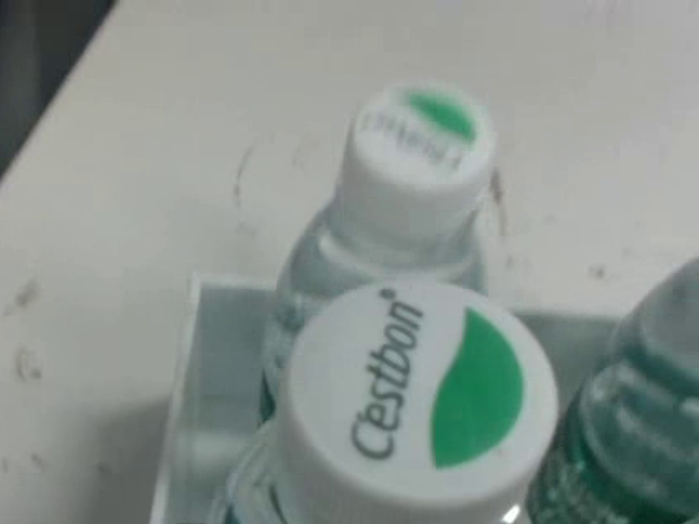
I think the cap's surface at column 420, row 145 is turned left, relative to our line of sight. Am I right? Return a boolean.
false
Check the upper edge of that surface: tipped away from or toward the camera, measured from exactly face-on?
away
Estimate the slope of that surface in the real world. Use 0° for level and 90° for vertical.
4 degrees
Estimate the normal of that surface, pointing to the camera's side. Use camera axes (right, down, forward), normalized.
x=0.10, y=-0.57, z=-0.82
